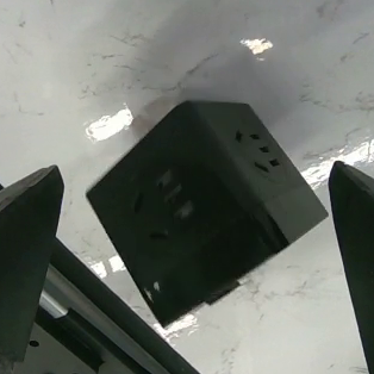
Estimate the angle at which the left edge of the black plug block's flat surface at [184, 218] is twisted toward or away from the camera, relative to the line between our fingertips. Away from the camera by 28°
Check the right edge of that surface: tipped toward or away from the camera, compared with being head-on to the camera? Toward the camera
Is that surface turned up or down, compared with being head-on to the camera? Down
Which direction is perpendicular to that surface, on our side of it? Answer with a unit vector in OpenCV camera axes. x=-0.50, y=0.09, z=-0.86
